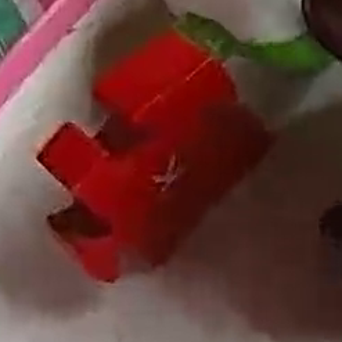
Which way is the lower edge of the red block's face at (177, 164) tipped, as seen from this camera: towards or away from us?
away from us
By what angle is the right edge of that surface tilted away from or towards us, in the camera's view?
37 degrees away from us
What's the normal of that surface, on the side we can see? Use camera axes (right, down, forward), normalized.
(0.55, 0.39, -0.74)
